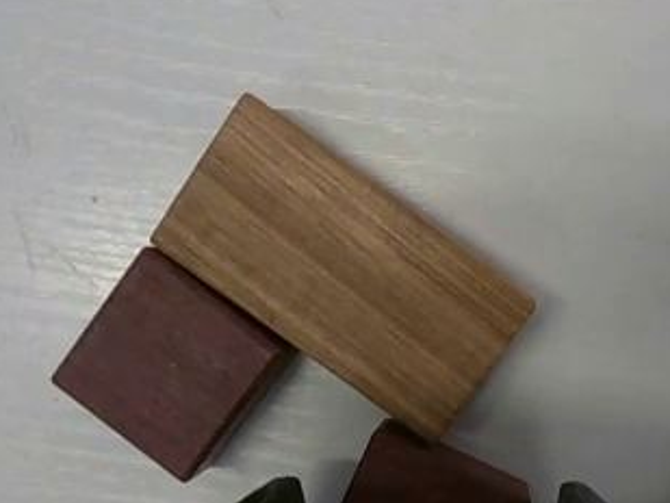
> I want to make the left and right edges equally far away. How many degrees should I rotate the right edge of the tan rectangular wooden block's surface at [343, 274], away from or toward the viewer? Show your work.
Normal (right, down, forward): (-0.17, -0.05, -0.98)
Result: turn it 9° away from the viewer
